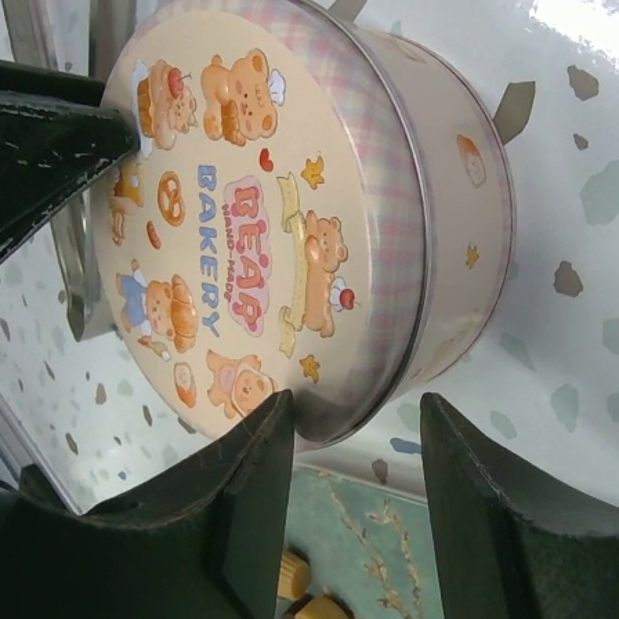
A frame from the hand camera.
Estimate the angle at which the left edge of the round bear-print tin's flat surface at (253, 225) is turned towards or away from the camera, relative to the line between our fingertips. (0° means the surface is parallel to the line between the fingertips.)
Away by 37 deg.
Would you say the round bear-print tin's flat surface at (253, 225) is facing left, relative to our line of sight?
Yes.
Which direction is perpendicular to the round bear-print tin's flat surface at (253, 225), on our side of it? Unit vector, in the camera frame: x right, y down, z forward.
(-0.67, 0.19, -0.72)
